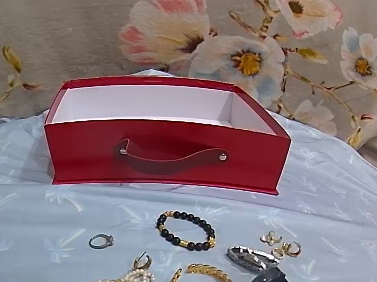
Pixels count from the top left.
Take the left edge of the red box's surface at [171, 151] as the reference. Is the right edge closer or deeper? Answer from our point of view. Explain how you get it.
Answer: Normal (right, down, forward): x=0.17, y=0.44, z=-0.88
Result: Deeper.
